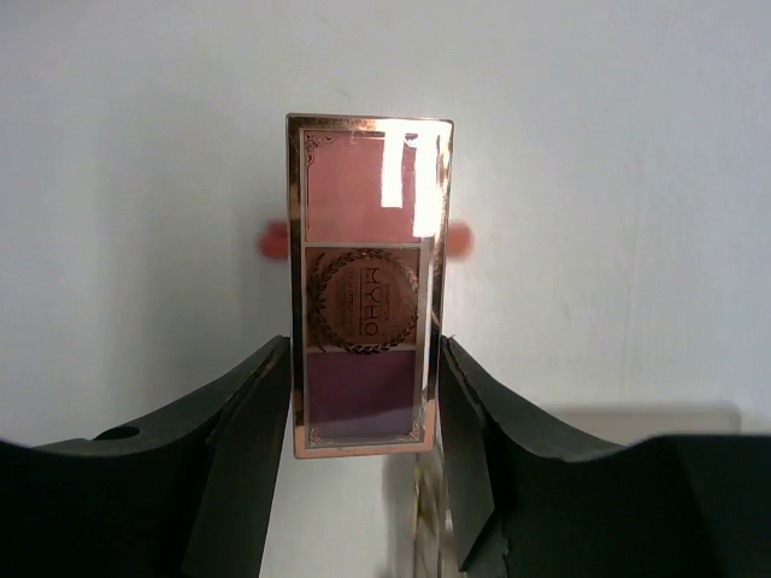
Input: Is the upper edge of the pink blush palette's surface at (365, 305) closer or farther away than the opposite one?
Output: Closer.
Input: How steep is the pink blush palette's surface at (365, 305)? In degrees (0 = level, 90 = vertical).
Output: 4 degrees.
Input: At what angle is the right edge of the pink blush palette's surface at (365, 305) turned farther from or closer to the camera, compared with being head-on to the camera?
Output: 5 degrees farther.
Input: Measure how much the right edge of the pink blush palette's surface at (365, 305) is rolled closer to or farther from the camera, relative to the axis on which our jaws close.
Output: 7 degrees farther.
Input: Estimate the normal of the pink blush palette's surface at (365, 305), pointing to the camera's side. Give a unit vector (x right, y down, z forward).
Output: (0.13, 0.14, -0.98)
